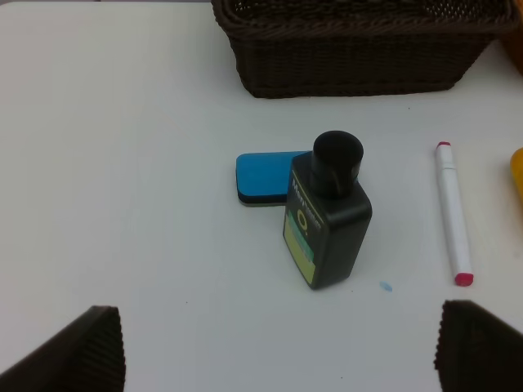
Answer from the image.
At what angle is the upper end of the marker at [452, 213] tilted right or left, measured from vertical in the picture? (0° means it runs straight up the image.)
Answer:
9° left
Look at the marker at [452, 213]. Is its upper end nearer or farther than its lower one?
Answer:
Farther
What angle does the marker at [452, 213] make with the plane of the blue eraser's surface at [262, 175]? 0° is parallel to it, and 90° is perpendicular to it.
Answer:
4°
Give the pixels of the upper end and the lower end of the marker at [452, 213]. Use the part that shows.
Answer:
[441, 141] and [464, 286]
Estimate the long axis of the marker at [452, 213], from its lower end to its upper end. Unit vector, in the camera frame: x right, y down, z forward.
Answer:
[0.10, -0.79, 0.60]
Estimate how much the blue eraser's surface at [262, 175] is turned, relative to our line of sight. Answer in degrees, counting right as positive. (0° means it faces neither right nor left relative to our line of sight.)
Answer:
4
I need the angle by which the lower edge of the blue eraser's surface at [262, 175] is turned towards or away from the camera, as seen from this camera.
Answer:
35° towards
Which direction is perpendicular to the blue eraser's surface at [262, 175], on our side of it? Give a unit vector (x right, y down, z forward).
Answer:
[0.06, -0.53, -0.84]
